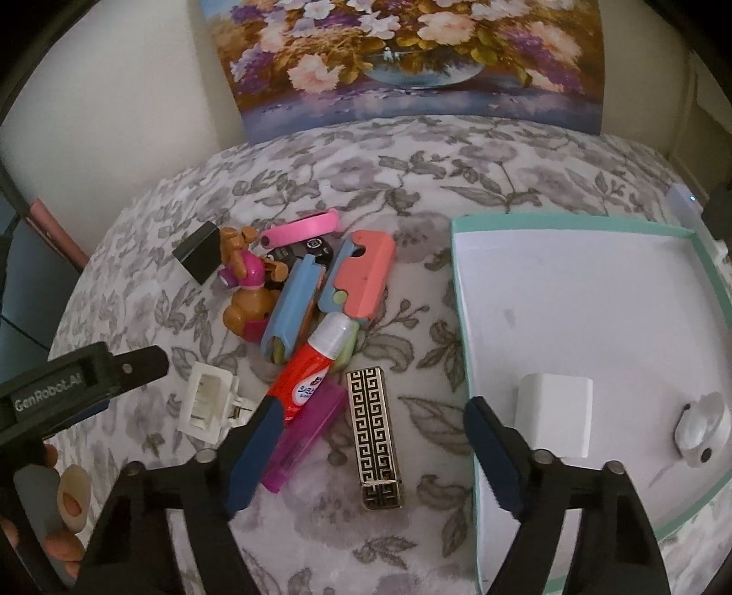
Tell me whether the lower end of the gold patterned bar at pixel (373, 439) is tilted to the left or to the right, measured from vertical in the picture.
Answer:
To the right.
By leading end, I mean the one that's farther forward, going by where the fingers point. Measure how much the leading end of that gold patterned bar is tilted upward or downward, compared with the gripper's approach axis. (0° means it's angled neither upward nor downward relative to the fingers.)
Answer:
46° upward.
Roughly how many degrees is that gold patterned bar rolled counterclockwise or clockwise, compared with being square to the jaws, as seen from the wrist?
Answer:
11° counterclockwise.
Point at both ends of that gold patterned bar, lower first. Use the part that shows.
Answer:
(384, 509) and (363, 368)
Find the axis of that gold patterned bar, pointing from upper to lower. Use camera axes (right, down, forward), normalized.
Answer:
[0.13, 0.82, -0.56]
